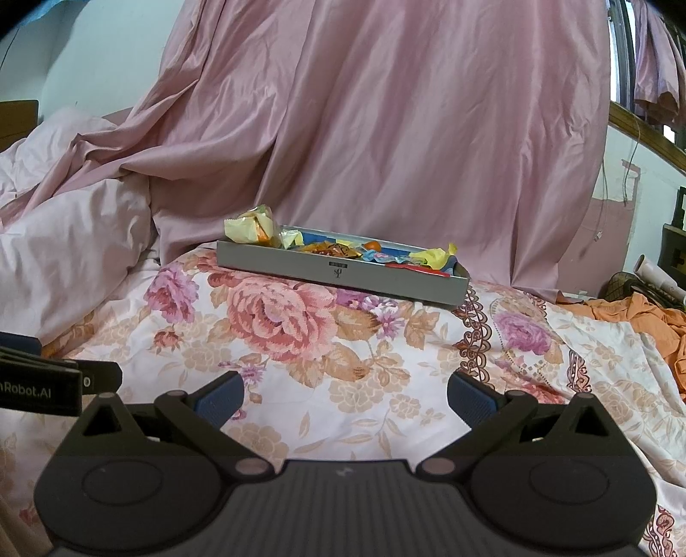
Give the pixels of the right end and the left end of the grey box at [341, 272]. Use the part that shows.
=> [466, 296] and [216, 251]
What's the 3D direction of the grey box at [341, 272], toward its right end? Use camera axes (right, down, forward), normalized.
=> x=0.97, y=0.18, z=-0.16
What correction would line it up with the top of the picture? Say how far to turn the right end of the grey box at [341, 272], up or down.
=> turn it 10° up
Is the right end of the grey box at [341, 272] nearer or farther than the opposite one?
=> nearer
